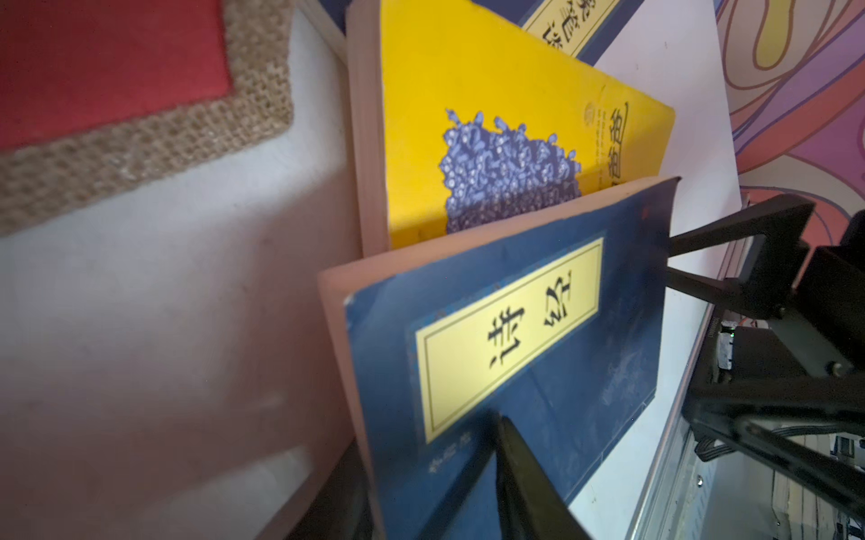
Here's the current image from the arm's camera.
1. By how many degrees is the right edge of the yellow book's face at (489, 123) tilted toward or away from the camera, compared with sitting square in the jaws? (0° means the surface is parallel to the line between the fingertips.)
38 degrees away.
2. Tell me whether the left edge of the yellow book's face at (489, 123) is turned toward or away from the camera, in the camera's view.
Toward.
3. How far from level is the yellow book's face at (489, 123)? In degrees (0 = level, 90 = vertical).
10 degrees.
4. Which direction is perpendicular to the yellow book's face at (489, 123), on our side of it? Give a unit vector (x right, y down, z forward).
x=0.62, y=0.15, z=-0.77
